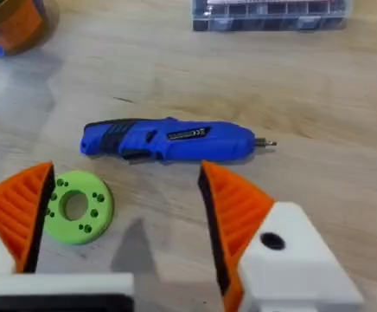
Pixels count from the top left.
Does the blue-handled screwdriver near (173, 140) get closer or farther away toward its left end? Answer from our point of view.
farther away
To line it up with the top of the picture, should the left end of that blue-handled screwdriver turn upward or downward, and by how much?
turn it down by 2°
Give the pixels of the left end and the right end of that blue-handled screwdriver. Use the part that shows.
(80, 137) and (276, 143)
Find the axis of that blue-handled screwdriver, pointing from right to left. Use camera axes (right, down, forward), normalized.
x=-0.99, y=-0.04, z=0.11
